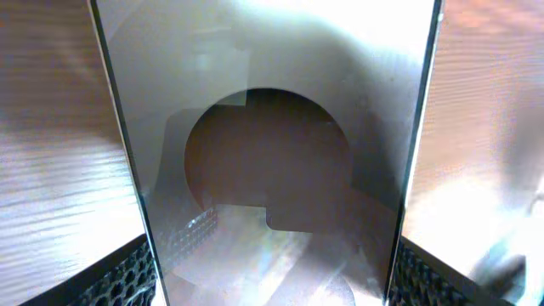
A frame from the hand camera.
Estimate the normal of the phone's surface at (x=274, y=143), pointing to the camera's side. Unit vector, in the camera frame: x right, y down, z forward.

x=-0.04, y=0.35, z=-0.93

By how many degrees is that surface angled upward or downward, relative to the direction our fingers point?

up by 5°

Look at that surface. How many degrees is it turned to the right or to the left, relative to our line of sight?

left by 2°

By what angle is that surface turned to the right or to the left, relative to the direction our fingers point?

left by 2°

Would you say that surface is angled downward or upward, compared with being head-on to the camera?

down

